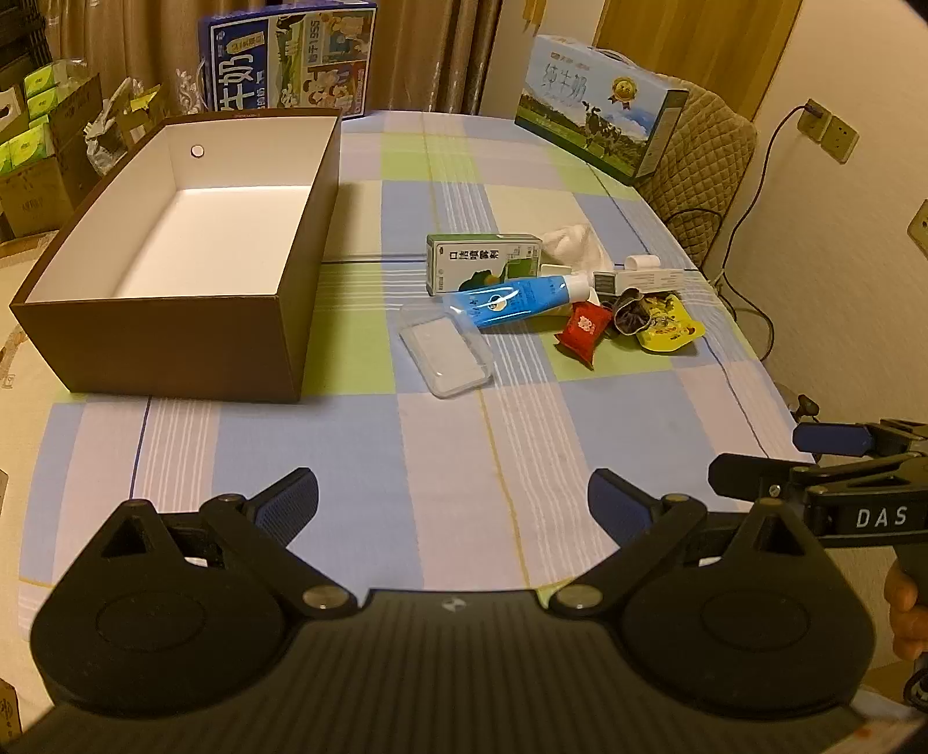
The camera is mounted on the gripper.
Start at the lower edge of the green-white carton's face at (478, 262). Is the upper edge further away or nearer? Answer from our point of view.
Nearer
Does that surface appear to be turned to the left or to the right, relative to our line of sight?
To the right
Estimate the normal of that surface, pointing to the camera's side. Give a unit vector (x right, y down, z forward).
(0.32, 0.45, -0.84)
